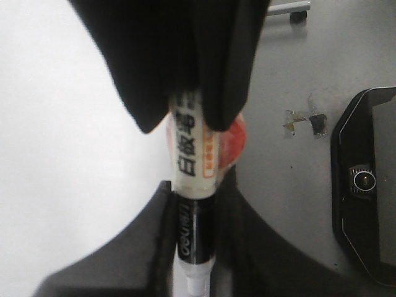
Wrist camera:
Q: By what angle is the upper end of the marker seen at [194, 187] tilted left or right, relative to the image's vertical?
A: Left by 1°.
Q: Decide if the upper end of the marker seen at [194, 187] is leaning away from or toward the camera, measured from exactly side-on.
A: Toward.
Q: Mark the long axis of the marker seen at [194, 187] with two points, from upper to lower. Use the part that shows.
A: [191, 91] and [197, 296]
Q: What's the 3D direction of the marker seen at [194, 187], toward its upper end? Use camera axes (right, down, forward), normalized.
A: (-0.02, -0.90, -0.44)
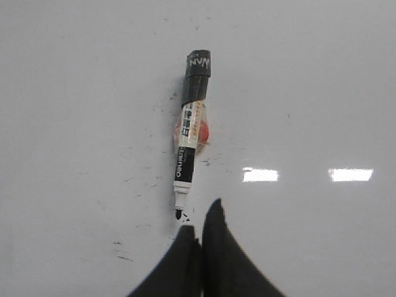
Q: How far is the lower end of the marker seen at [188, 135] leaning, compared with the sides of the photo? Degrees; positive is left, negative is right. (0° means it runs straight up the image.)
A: 8
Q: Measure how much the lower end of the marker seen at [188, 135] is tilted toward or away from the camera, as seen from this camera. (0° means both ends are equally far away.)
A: Toward by 4°.
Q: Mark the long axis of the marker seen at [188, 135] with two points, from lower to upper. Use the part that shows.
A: [177, 218] and [200, 49]
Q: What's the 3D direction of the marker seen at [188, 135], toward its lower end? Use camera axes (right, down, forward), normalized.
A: (-0.14, 0.99, -0.04)
